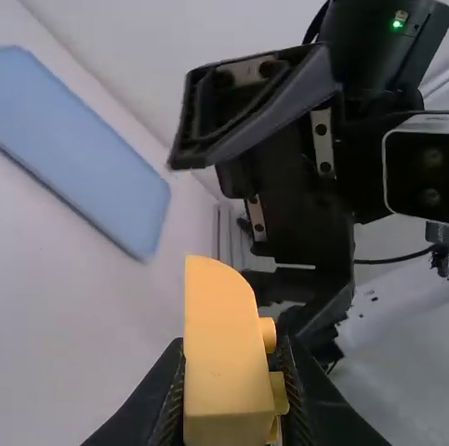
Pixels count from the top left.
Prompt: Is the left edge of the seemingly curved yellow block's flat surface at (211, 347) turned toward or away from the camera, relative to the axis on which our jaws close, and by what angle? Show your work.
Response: Normal (right, down, forward): x=0.05, y=-0.82, z=-0.56
Line between the fingertips: x=1.00, y=-0.01, z=-0.01
Result: 4° toward

